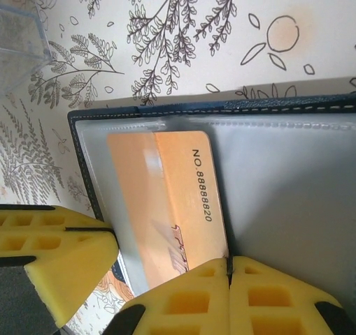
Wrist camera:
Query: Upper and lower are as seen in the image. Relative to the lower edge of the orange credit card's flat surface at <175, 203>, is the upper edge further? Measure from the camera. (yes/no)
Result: no
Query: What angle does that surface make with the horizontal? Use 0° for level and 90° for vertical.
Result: 2°
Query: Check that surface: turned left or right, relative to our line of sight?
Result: left
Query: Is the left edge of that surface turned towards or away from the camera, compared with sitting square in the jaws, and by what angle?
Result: away from the camera by 36°
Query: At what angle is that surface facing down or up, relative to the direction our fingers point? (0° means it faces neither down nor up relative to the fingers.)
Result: up by 3°
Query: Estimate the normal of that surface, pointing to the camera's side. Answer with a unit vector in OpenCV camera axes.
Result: x=-0.70, y=0.32, z=-0.64
